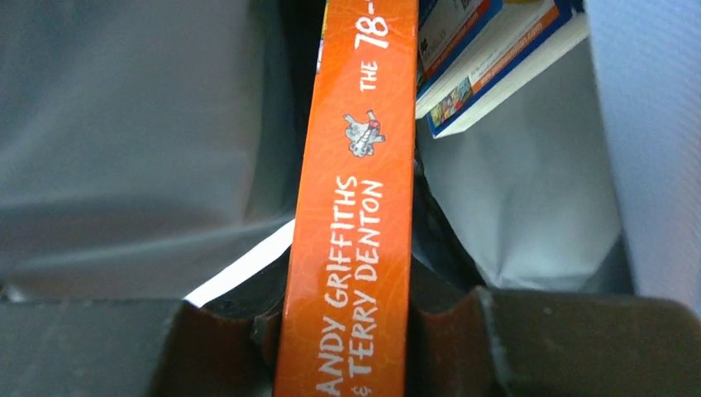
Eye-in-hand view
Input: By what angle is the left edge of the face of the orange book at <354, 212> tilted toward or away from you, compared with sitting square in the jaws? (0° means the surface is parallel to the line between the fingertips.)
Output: 3° toward me
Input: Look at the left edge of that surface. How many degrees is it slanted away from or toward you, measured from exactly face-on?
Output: 3° toward me
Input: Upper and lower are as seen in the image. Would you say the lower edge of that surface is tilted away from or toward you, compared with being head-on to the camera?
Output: toward me
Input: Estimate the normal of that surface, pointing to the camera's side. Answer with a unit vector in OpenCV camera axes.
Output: (0.05, -0.26, -0.96)
